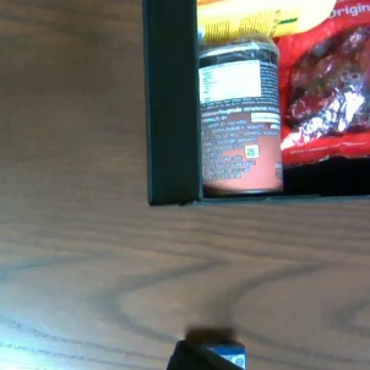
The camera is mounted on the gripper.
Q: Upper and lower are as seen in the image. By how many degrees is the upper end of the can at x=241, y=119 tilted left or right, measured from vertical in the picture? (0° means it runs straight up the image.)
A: 1 degree left.
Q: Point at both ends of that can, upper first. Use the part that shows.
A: x=239, y=40 and x=242, y=195
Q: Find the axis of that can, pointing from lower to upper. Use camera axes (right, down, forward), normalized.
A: (-0.04, -1.00, 0.06)
